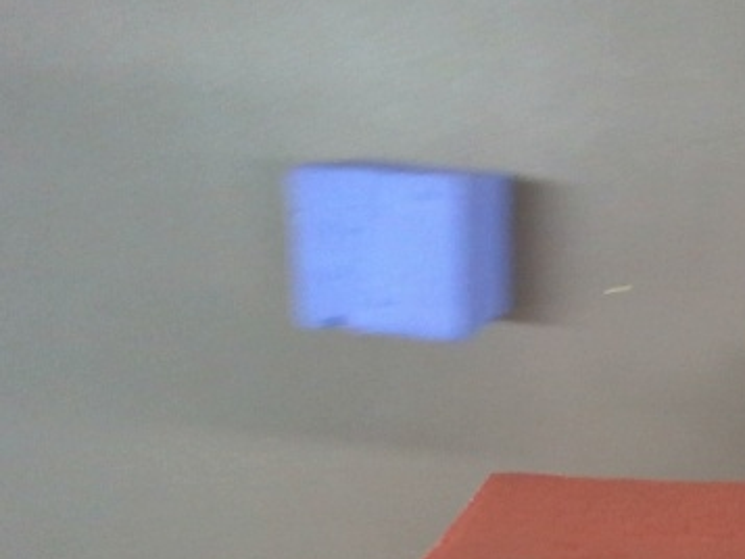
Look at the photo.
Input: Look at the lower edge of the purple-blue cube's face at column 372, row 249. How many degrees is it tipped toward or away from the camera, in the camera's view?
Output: Away by 10°.
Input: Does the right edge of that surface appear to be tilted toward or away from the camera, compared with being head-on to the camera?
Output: Toward.
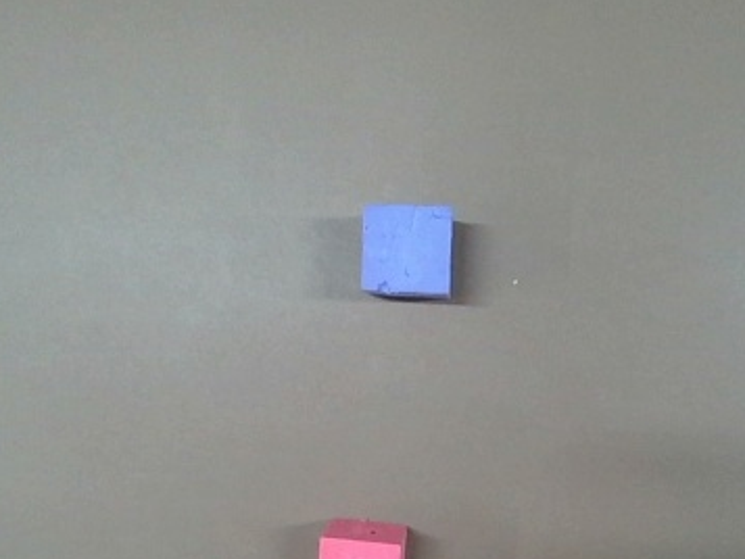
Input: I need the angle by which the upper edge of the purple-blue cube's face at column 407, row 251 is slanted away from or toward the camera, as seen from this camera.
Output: Away by 5°.
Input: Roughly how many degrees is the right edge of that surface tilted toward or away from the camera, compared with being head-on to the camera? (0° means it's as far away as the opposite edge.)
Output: Toward by 3°.
